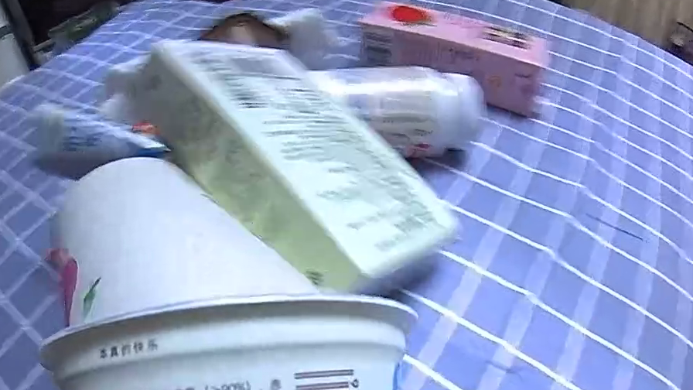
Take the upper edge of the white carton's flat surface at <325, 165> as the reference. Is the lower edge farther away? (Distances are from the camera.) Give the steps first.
Normal (right, down, forward): x=0.54, y=-0.63, z=-0.57
Result: no

